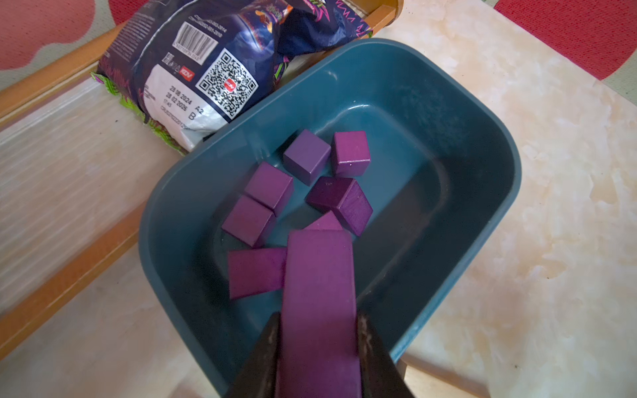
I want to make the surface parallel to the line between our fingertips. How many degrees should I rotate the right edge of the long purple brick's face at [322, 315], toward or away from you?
Turn it away from me by 1 degree.
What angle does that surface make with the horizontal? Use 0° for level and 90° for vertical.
10 degrees.
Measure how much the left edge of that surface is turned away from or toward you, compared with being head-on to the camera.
Toward me by 1 degree.
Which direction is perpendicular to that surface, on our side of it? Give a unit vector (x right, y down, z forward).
[-0.01, -0.44, -0.90]
